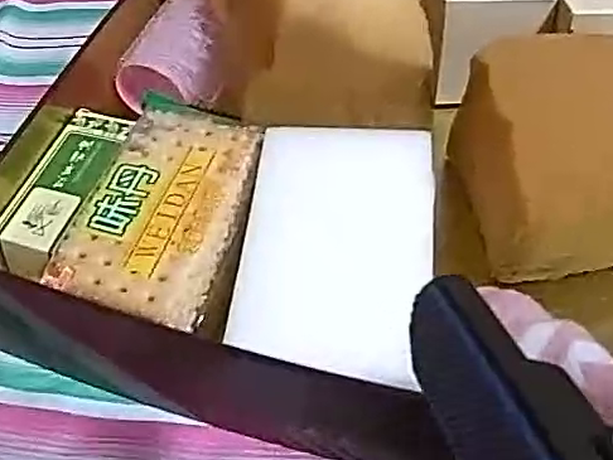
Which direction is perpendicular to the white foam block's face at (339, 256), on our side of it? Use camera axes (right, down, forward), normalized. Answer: (0.01, -0.61, -0.79)
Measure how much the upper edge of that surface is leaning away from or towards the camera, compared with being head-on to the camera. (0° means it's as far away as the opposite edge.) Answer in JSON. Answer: {"direction": "away", "degrees": 36}
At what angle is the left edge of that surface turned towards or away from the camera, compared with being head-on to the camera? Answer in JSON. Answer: {"direction": "towards", "degrees": 3}
